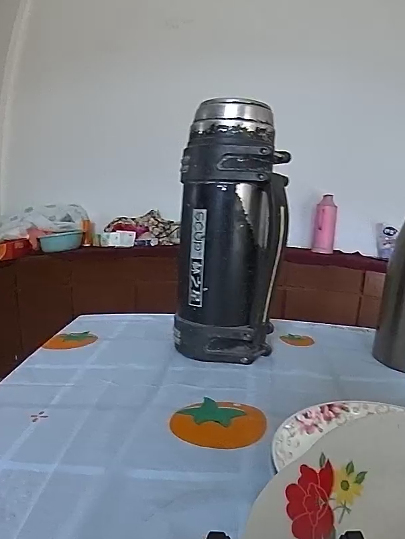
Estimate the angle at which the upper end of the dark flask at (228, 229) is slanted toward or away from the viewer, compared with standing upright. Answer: 1° away from the viewer
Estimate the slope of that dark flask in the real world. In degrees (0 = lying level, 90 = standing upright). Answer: 88°
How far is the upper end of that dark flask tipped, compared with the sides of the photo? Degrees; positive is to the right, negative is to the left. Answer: 2
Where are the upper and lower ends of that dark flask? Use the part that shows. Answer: (235, 98) and (225, 363)
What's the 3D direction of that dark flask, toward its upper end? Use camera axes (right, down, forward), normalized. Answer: x=0.00, y=-0.99, z=-0.14
